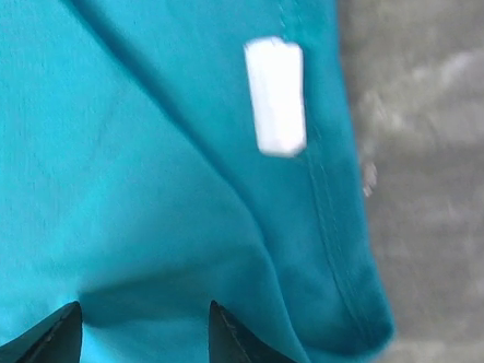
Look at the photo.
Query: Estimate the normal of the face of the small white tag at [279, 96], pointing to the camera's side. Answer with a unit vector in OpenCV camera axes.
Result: (-0.04, 0.32, -0.95)
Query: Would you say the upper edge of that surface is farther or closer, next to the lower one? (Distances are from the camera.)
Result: Closer.
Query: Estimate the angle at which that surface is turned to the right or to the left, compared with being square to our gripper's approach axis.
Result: Left by 13 deg.
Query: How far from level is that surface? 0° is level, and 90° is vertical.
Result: 2 deg.
